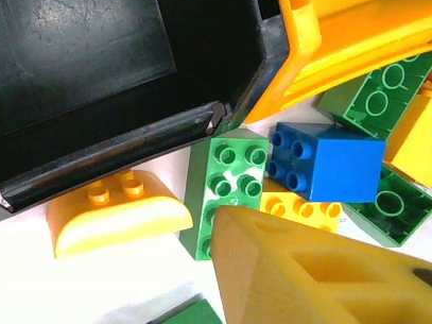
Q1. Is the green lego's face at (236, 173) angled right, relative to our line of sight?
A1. yes

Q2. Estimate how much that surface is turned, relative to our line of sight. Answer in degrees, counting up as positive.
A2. -23

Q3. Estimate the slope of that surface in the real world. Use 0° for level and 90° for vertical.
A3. 2 deg

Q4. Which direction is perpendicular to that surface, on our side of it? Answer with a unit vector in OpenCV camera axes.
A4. [0.42, 0.33, -0.84]

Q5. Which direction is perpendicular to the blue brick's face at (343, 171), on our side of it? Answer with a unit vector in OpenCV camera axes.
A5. [0.46, 0.33, -0.83]

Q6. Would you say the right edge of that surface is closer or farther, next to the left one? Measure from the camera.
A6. farther

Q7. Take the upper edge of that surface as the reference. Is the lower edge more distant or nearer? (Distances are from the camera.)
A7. more distant

